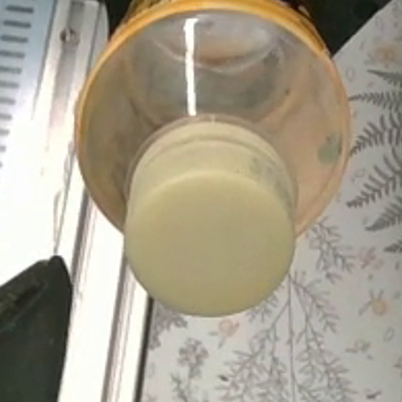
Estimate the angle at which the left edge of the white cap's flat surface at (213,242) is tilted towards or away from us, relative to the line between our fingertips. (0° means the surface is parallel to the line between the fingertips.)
3 degrees towards us.

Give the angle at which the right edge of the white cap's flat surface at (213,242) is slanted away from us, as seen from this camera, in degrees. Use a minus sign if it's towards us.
1

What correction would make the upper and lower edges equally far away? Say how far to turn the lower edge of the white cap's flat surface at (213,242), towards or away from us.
Turn it 30 degrees towards us.

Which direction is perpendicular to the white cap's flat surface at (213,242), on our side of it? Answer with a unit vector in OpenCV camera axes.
[0.00, 0.45, -0.89]

